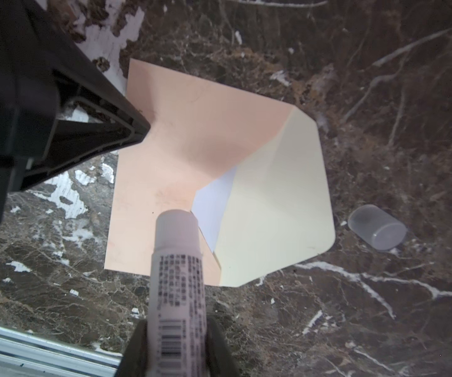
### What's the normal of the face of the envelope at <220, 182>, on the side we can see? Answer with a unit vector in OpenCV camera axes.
(0.23, 0.42, -0.88)

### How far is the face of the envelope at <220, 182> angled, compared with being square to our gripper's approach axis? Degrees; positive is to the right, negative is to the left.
0

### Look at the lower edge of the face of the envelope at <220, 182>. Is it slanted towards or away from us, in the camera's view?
away

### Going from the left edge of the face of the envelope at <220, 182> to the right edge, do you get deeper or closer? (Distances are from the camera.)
deeper

